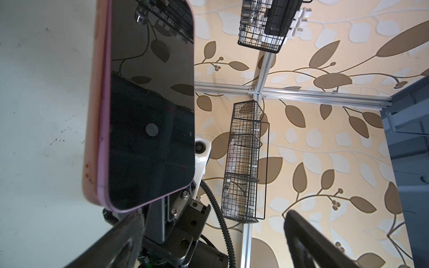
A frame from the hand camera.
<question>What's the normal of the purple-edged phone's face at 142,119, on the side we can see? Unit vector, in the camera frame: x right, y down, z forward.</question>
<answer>(0.86, -0.06, -0.50)</answer>
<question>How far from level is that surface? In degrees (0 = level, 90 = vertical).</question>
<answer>24°</answer>
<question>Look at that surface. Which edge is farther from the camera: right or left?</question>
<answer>right</answer>
